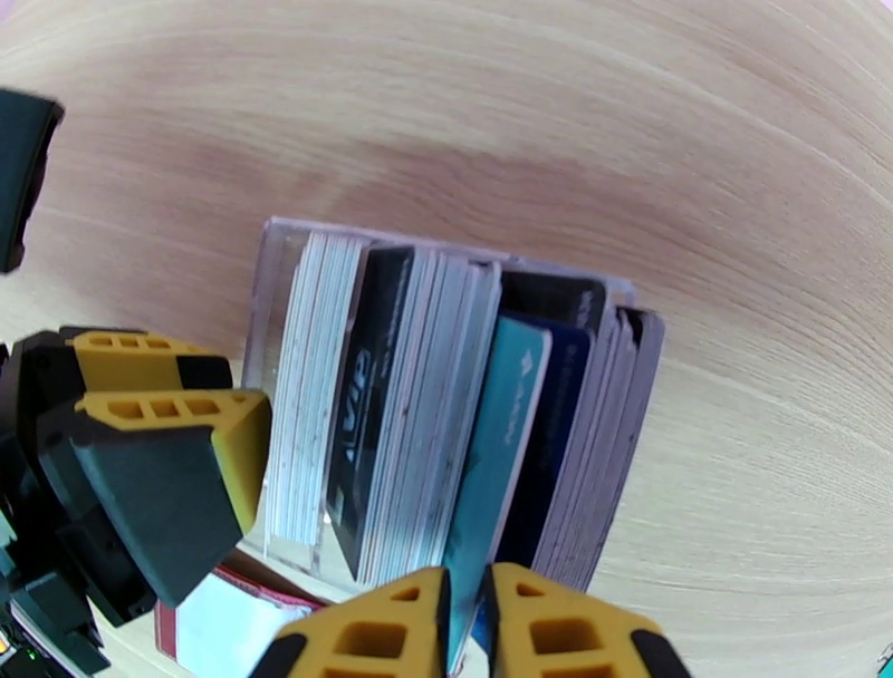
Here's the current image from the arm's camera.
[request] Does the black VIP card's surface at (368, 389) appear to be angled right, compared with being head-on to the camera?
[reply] no
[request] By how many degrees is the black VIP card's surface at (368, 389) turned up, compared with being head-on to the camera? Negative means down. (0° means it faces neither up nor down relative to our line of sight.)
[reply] 3
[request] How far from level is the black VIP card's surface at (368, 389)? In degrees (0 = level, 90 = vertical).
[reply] 46°
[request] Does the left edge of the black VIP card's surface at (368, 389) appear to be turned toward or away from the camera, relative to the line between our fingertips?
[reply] away
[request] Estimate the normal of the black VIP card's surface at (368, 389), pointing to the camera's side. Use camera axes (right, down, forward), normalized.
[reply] [-0.75, -0.10, -0.65]
